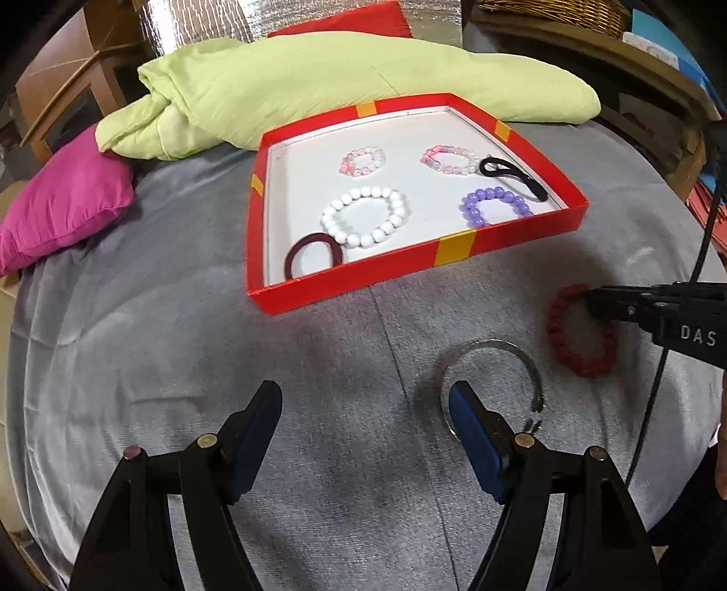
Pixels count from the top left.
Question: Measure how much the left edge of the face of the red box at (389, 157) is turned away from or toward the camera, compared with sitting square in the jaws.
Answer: 11 degrees away

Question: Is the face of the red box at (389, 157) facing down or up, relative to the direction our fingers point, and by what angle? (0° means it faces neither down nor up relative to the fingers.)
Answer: 44 degrees up

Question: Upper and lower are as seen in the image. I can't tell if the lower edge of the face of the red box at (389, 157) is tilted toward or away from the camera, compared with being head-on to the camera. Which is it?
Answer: toward

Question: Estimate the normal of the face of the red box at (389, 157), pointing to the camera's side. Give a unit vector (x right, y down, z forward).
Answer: [-0.17, -0.52, -0.83]

